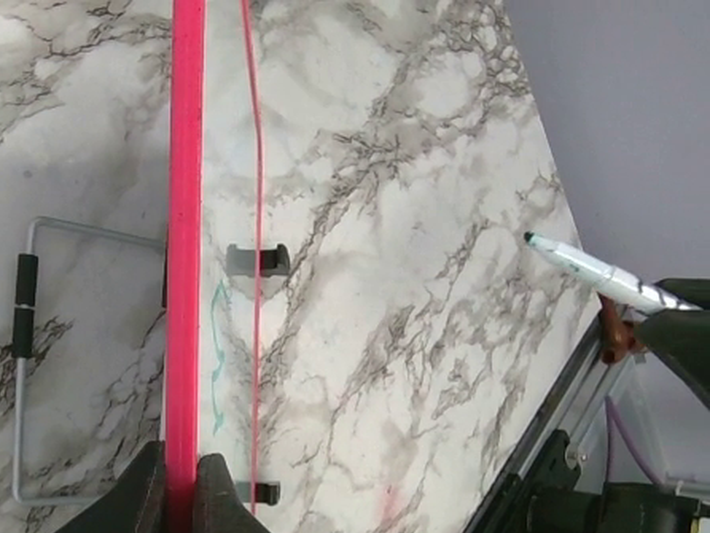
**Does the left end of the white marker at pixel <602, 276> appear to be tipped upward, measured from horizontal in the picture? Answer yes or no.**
Yes.

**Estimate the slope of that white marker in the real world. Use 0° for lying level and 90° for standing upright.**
33°.

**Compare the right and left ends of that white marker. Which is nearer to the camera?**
Left.

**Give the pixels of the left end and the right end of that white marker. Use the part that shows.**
<523, 236> and <690, 320>

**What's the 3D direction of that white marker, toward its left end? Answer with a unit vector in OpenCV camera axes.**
(-0.88, -0.46, -0.09)

